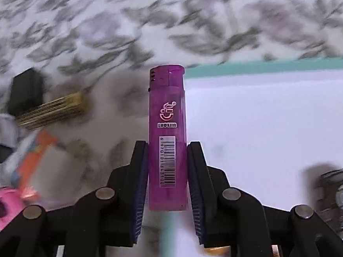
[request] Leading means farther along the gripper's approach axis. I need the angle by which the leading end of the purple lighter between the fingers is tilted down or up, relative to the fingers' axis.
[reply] Up by 52°
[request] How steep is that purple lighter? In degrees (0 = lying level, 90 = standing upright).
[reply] 8°
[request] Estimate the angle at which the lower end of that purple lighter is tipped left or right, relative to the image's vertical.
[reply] 0°
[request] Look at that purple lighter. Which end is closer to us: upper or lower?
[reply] Lower
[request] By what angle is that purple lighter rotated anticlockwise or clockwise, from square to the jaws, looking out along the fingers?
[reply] 0°
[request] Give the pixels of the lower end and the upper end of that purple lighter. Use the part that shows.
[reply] (166, 210) and (167, 65)
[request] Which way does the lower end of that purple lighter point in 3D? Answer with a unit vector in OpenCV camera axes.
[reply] (0.00, 0.97, -0.22)
